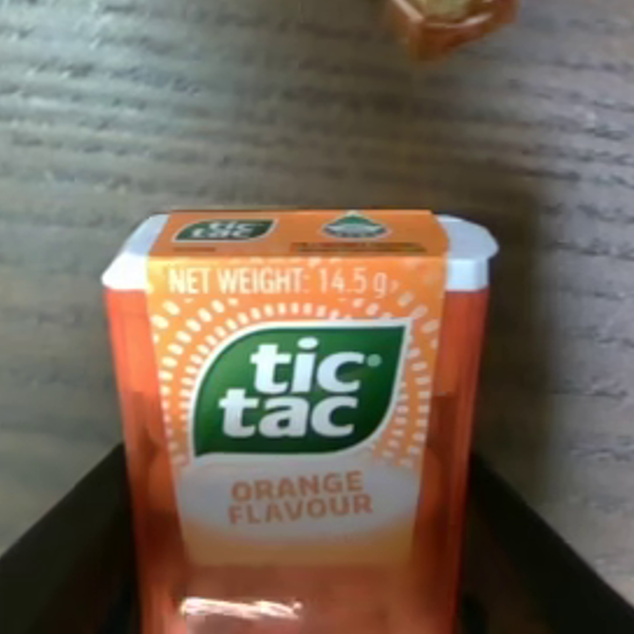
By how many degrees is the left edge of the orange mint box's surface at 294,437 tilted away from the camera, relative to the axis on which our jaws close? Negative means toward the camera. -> -4
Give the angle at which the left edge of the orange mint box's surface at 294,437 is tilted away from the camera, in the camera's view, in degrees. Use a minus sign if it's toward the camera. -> -1
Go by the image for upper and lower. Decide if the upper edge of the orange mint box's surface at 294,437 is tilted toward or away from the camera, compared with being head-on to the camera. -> toward
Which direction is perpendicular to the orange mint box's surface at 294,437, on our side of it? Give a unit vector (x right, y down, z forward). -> [0.04, 0.38, -0.93]
